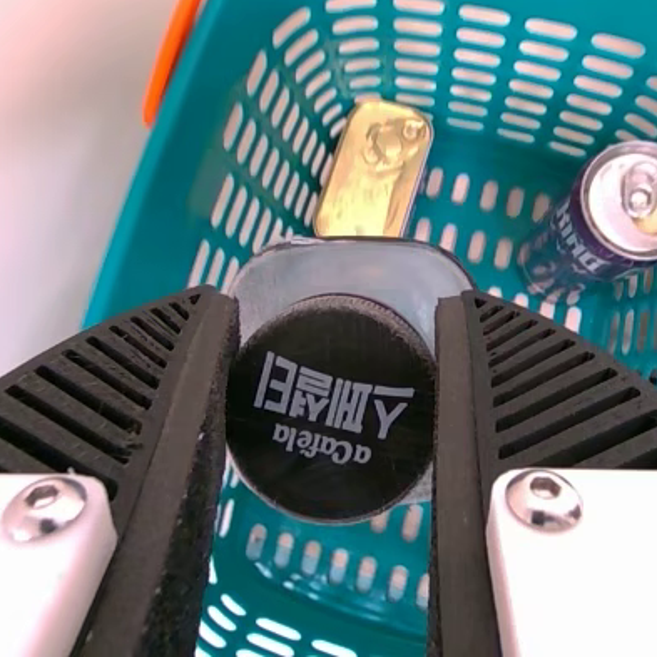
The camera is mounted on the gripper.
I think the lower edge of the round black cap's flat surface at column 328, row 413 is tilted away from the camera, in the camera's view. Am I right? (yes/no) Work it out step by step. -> Normal (right, down, forward): [-0.15, 0.13, -0.98]
Result: Yes.
